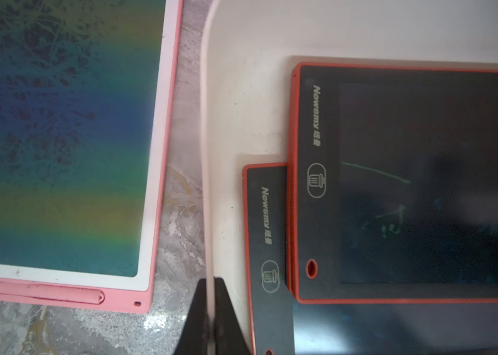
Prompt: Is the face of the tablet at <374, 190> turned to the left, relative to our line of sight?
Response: nope

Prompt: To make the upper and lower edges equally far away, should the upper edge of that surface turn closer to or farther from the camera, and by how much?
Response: turn it 4 deg farther from the camera

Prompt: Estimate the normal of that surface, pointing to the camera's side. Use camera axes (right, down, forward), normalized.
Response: [0.21, 0.01, -0.98]

